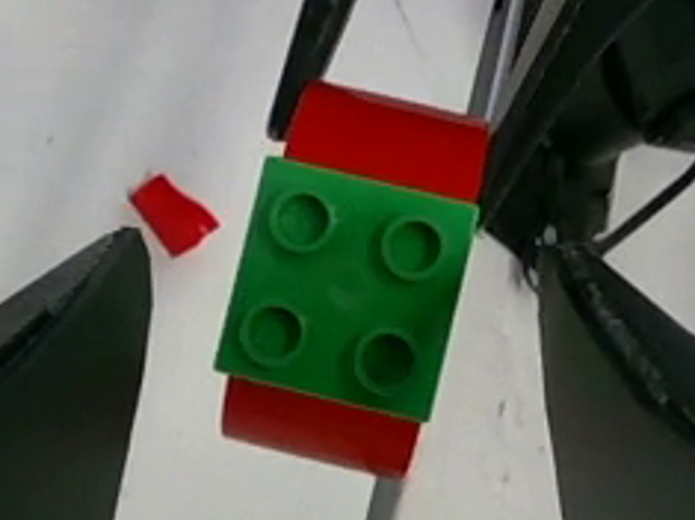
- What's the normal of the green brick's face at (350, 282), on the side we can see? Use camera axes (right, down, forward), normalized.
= [-0.05, 0.07, -1.00]
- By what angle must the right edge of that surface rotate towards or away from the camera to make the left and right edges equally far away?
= turn it 3 deg away from the camera
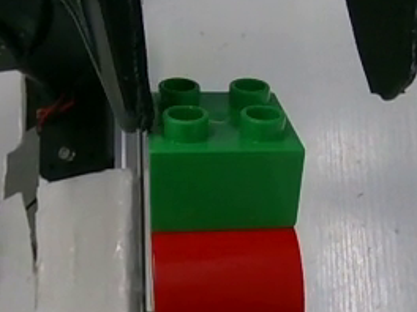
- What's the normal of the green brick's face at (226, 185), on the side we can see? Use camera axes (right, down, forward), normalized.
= [0.10, 0.51, -0.85]
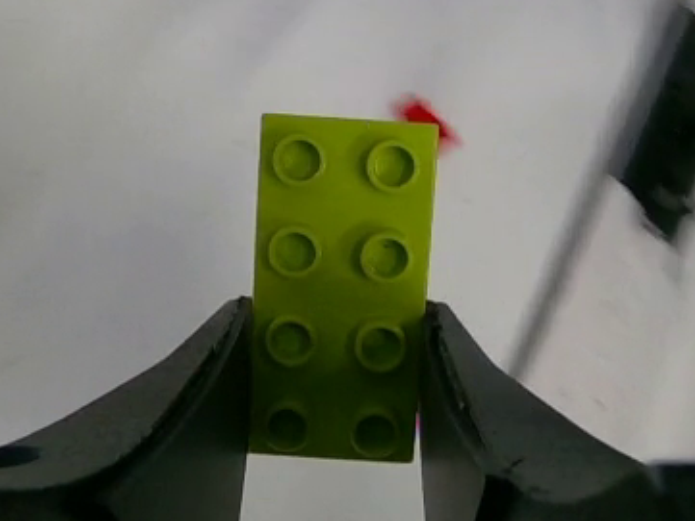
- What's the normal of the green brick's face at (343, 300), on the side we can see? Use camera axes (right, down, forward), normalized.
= [0.01, 0.15, -0.99]
